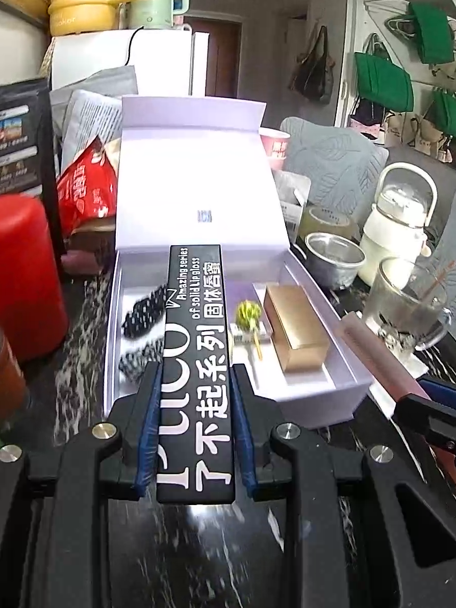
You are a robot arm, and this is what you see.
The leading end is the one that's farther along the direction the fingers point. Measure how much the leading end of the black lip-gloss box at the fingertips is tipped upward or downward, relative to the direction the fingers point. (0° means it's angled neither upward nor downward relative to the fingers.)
35° up
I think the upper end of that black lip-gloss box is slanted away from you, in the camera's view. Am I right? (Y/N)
Y
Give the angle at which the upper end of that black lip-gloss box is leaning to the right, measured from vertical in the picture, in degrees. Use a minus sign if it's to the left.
1
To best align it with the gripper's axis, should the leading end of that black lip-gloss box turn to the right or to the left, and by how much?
turn it 2° left
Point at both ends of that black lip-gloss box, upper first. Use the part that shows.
(198,244) and (194,504)
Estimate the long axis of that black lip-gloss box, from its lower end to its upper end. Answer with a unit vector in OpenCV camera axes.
(-0.05, -0.80, 0.60)
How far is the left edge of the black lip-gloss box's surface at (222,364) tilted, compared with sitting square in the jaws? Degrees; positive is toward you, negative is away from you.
-1
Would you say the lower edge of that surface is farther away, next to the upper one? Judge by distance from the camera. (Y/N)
N
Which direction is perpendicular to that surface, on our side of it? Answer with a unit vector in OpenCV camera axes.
(0.08, -0.60, -0.79)
